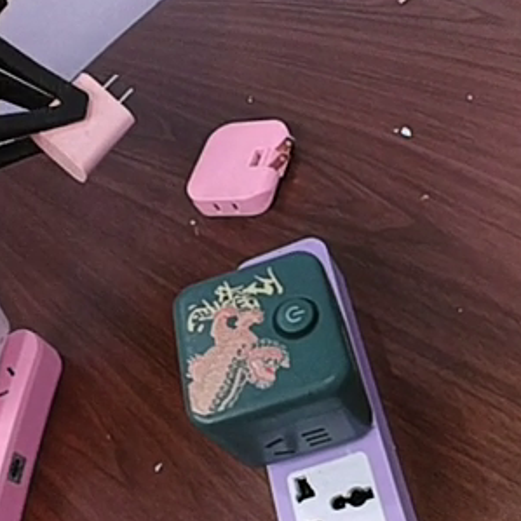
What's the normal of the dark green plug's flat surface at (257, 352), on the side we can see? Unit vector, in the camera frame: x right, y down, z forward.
x=-0.28, y=-0.54, z=-0.80

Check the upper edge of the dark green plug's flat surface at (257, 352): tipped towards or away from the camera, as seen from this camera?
away

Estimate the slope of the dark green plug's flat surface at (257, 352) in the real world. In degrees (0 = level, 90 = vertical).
6 deg

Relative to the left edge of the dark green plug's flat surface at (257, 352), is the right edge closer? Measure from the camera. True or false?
true

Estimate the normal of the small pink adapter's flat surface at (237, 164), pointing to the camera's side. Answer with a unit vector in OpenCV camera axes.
x=-0.36, y=-0.53, z=-0.77

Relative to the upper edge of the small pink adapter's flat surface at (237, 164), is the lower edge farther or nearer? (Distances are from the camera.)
nearer

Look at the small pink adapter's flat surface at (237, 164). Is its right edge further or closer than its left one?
closer

